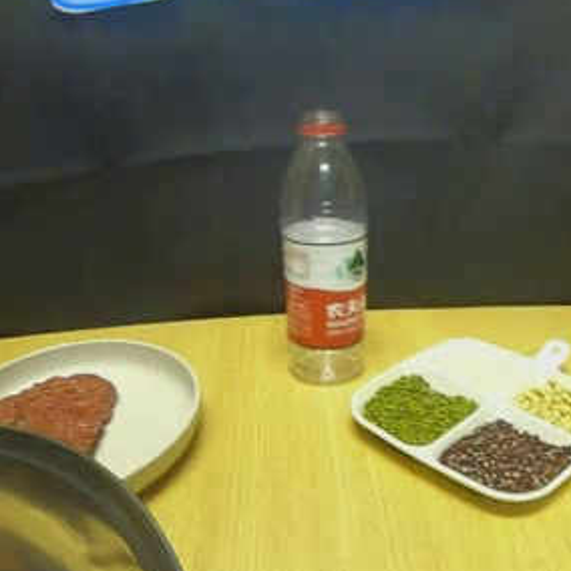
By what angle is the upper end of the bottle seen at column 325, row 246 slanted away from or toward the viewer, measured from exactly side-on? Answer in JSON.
{"direction": "toward", "degrees": 10}
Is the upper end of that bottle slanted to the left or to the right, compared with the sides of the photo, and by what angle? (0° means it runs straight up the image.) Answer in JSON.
{"direction": "left", "degrees": 1}
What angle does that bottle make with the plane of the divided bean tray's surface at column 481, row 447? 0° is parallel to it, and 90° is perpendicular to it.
77°.
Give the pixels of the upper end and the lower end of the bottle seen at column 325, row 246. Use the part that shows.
column 321, row 111 and column 325, row 383
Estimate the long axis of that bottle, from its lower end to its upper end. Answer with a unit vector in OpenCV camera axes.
(-0.02, -0.97, -0.23)
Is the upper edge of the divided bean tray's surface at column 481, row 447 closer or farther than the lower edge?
Farther.
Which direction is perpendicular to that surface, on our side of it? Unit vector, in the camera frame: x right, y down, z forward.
(-0.12, -0.89, -0.43)
